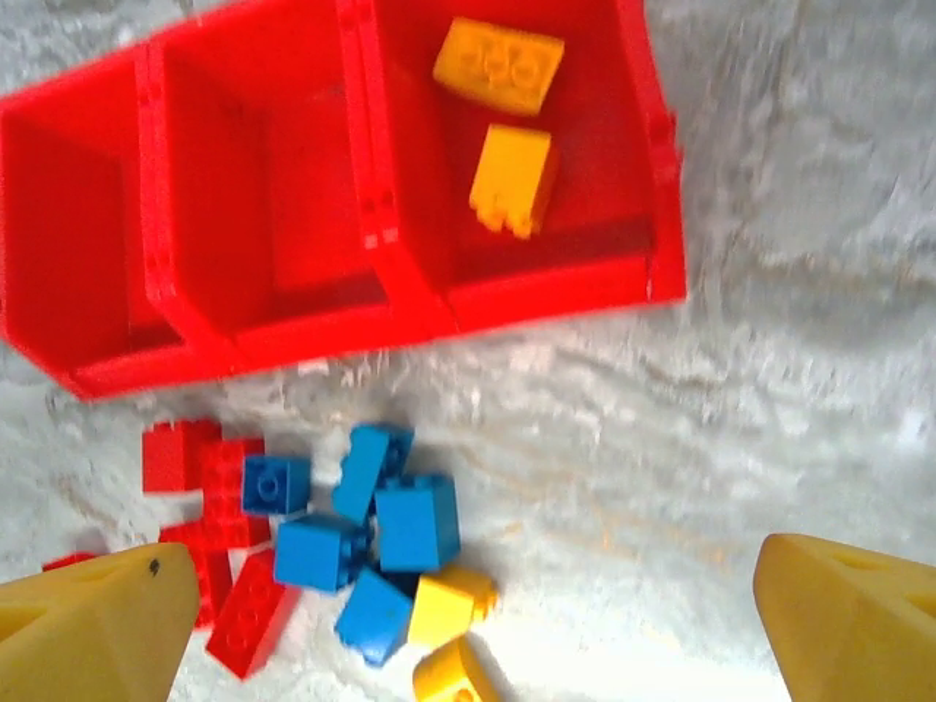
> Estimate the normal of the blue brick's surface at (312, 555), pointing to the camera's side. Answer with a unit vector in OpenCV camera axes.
(-0.32, -0.06, -0.95)
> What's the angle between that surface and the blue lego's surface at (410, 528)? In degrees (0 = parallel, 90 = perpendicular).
1°.
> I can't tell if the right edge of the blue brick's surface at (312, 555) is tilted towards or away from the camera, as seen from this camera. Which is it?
Towards.
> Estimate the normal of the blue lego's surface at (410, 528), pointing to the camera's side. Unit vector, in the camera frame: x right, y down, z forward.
(-0.31, -0.08, -0.95)
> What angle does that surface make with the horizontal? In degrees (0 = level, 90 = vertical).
1°.
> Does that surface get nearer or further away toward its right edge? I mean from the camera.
Nearer.
